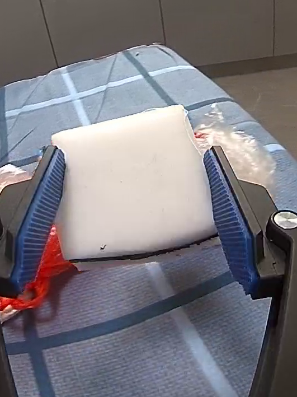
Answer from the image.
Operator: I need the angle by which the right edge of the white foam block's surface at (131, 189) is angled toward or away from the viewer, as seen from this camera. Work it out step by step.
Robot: Normal (right, down, forward): (-0.05, -0.25, -0.97)
Result: 6 degrees toward the viewer
